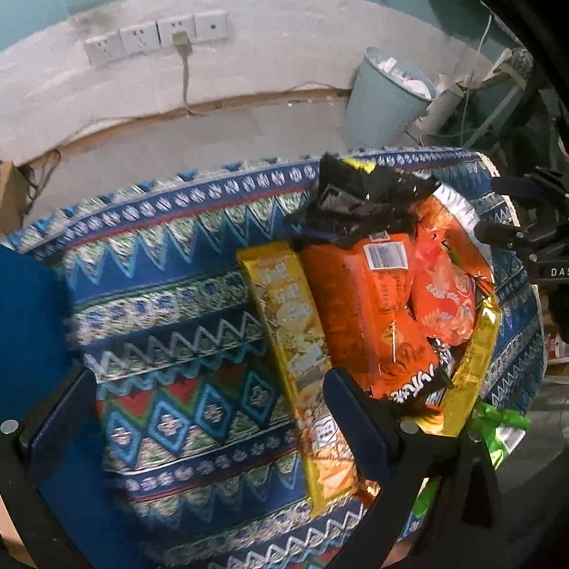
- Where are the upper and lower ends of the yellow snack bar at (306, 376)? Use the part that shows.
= (265, 241) and (333, 510)
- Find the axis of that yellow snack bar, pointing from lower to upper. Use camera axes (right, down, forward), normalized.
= (-0.31, -0.94, 0.16)
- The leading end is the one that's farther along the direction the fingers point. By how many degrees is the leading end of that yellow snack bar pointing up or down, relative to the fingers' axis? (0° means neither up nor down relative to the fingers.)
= 61 degrees up.
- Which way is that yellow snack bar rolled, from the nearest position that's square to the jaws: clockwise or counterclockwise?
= Counterclockwise.
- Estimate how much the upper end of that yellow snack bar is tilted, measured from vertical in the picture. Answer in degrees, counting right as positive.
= -14
